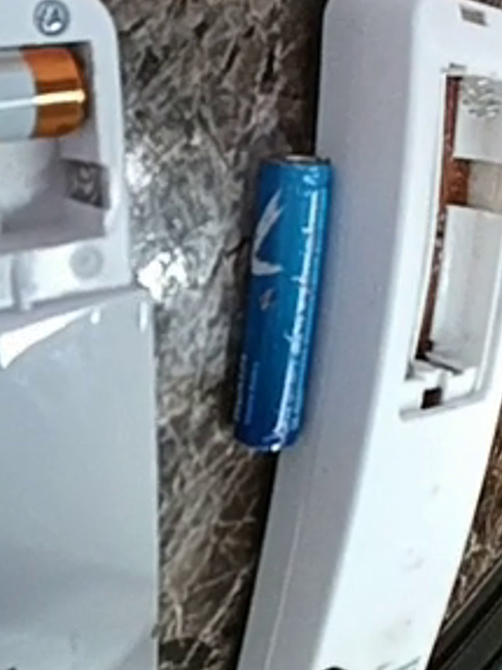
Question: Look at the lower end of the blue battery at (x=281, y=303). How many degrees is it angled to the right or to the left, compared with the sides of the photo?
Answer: 7° left.

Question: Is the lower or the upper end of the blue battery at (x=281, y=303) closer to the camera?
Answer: Upper.

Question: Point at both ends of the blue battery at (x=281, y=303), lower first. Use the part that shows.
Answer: (x=261, y=450) and (x=296, y=156)

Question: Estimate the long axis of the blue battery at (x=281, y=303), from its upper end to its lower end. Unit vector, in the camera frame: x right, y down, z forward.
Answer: (-0.12, 0.96, 0.26)

